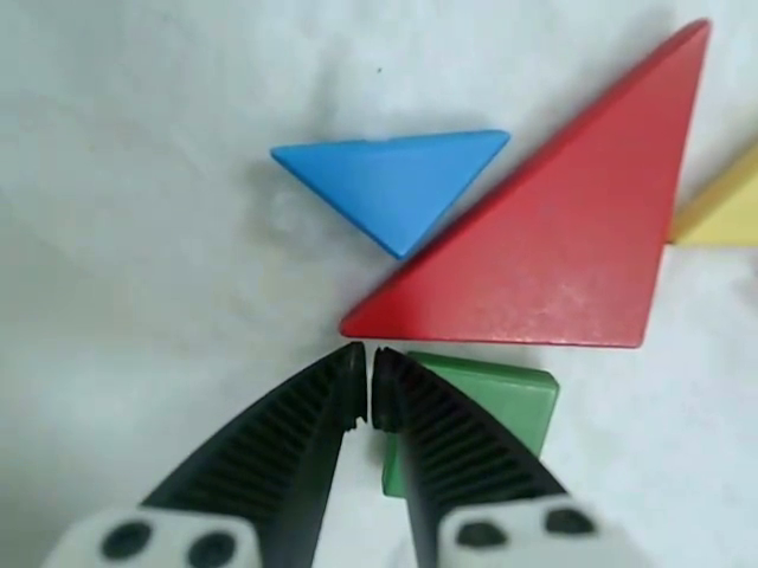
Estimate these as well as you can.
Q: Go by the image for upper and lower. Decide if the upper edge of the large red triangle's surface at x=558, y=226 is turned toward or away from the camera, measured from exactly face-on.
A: Toward the camera
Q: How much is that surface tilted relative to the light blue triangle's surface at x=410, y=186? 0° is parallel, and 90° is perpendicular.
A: 7 deg
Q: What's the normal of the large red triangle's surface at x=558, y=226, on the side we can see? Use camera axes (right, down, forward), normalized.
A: x=0.04, y=0.29, z=-0.96
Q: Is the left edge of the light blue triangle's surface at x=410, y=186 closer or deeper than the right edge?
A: Closer
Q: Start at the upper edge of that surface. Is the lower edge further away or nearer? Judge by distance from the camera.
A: Further away
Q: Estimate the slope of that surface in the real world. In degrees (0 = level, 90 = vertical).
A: 6 deg
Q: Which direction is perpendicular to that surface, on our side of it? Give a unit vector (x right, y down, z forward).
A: x=0.15, y=0.33, z=-0.93
